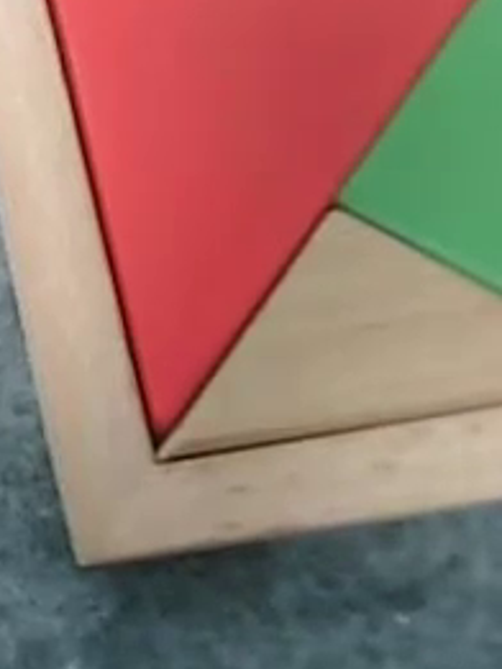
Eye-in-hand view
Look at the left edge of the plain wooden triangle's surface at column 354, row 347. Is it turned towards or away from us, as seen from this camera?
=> Towards us
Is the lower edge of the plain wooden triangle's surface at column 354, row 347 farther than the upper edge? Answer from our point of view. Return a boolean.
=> False
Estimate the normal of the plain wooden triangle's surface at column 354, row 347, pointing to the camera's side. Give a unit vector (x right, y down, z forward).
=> [0.18, -0.20, -0.96]
